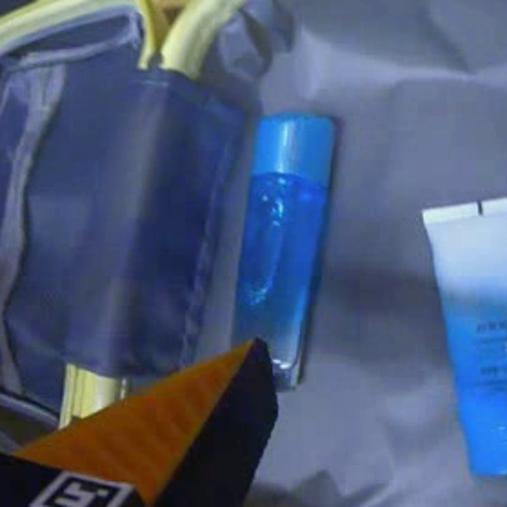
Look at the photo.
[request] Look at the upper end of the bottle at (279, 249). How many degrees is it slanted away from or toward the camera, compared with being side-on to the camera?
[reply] 5° away.
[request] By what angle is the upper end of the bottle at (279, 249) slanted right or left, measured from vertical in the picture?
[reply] 4° right.
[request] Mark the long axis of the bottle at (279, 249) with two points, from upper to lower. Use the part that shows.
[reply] (291, 112) and (271, 385)
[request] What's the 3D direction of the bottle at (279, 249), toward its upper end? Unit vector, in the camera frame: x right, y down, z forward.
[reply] (0.08, -0.99, 0.07)
